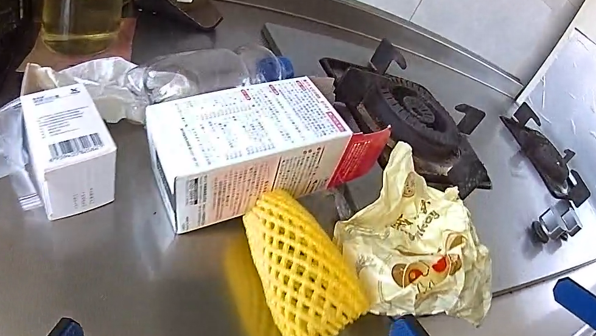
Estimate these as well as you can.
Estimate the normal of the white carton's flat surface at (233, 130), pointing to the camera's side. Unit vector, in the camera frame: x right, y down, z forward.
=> [0.23, -0.63, -0.74]
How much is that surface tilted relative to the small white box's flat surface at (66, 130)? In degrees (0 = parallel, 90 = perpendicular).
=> 11 degrees
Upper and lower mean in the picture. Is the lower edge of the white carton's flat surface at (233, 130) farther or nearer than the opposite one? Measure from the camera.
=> nearer
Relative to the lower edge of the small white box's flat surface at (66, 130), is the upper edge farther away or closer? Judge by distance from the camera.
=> farther away
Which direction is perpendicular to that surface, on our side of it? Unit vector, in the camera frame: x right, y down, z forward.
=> [0.38, -0.67, -0.64]
